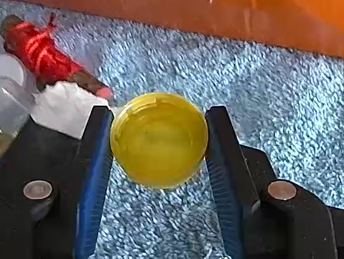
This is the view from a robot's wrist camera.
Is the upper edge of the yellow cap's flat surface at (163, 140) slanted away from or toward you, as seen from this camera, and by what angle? 1 degree away.
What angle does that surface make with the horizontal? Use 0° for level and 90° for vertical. 22 degrees.
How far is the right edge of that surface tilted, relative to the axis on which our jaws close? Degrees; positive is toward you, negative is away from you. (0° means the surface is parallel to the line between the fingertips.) 8
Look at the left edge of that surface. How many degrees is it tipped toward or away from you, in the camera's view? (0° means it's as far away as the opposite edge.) 7 degrees away.
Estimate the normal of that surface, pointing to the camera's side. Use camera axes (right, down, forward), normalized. x=-0.10, y=-0.05, z=-0.99
